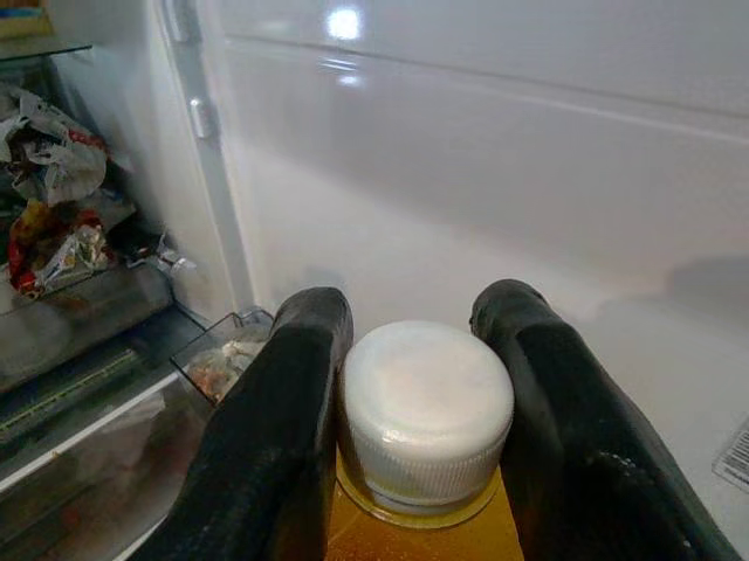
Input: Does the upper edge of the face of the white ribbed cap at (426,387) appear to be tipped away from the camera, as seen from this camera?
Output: yes
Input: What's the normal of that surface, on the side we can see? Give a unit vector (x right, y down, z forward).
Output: (0.02, -0.78, -0.62)
